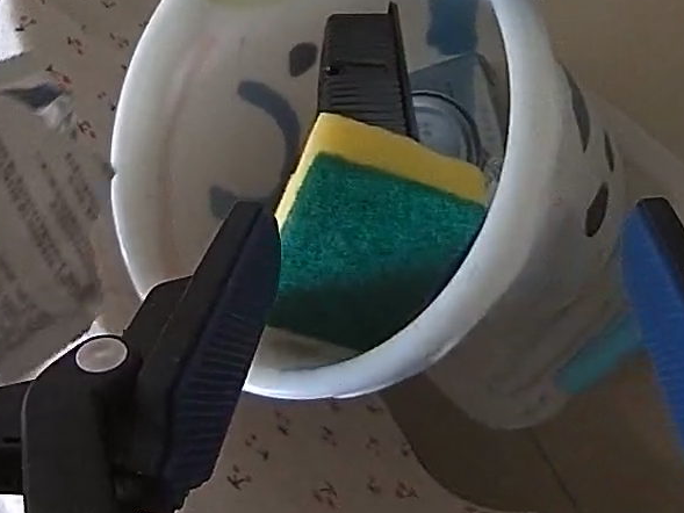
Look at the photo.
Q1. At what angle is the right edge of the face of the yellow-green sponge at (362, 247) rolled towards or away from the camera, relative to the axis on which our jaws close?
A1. away by 2°

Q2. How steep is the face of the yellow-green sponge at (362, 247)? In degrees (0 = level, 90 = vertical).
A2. 50°

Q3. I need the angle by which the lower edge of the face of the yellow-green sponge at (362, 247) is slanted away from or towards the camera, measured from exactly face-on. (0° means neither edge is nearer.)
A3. away by 38°

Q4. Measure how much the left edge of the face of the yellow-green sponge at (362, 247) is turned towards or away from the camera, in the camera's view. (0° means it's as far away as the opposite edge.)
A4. away by 5°

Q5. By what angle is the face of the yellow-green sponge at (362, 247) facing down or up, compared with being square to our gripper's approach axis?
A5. down by 6°

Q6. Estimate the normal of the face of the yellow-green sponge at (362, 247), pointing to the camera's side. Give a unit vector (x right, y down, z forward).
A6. [-0.10, 0.62, -0.78]

